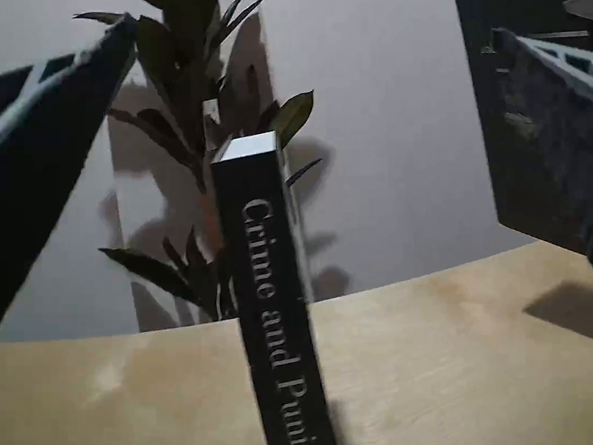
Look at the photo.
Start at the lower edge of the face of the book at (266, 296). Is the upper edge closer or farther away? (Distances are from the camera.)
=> Closer
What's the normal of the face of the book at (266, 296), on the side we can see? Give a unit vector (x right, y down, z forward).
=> [0.08, 0.21, -0.97]
